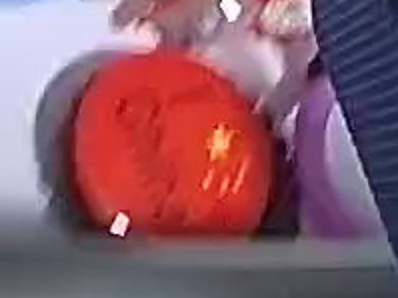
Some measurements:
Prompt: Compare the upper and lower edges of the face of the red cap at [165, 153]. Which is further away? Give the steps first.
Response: Normal (right, down, forward): x=0.53, y=-0.25, z=-0.81
Result: Upper.

